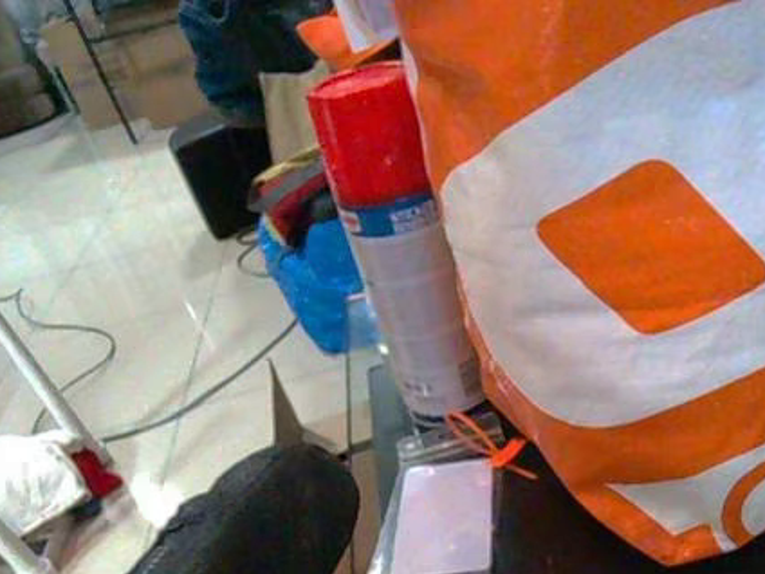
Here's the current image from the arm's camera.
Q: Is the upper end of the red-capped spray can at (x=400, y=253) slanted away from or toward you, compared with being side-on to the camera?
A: toward
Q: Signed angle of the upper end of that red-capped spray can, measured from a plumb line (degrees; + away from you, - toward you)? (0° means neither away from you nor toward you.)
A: 2
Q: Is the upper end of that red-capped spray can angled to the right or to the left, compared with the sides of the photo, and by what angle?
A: left by 16°
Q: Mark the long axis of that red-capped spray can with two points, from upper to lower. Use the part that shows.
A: (x=348, y=70) and (x=446, y=416)
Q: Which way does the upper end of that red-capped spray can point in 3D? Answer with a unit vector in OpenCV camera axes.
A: (-0.26, -0.85, -0.45)
